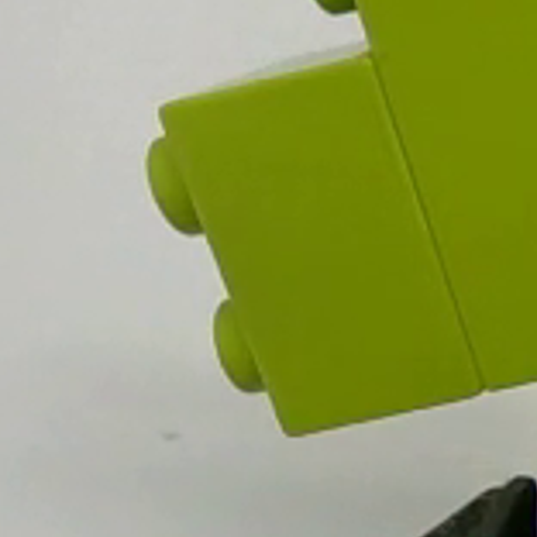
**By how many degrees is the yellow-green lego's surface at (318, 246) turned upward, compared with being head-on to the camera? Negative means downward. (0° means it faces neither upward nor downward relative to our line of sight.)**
-17

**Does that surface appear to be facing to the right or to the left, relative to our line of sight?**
To the left

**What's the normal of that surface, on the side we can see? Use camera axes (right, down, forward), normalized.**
[-0.37, 0.28, -0.88]

